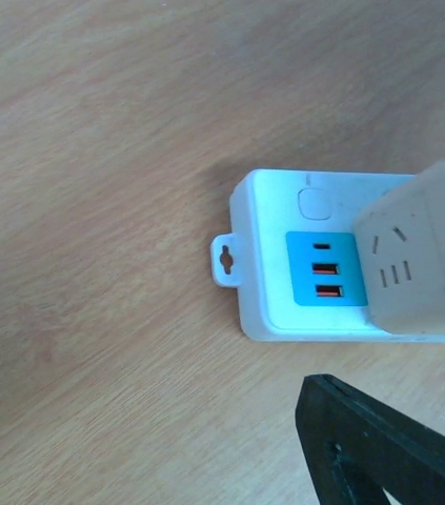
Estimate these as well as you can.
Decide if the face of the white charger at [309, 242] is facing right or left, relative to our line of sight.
right
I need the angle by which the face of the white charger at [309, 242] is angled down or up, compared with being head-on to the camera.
up by 21 deg
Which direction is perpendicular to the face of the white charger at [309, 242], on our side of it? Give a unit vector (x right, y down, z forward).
[0.32, -0.29, -0.90]
